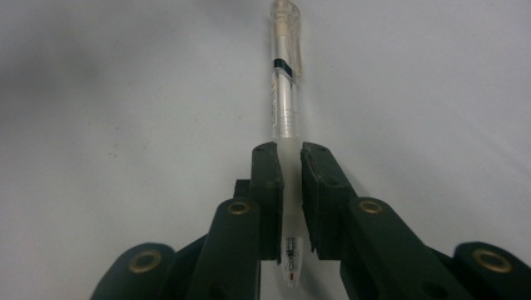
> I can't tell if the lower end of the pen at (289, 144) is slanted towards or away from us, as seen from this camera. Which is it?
Towards us.
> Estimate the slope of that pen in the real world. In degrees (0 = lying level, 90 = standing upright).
2 deg.
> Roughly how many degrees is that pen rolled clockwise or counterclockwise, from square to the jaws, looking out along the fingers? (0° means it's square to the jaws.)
1 deg counterclockwise.
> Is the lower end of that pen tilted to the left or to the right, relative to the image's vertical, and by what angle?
3 deg to the right.
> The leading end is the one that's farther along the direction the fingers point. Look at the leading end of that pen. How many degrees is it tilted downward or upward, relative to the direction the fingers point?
51 deg upward.
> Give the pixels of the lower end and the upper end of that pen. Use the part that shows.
(295, 286) and (282, 0)
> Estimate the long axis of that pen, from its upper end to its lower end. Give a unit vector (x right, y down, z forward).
x=0.01, y=0.93, z=-0.36
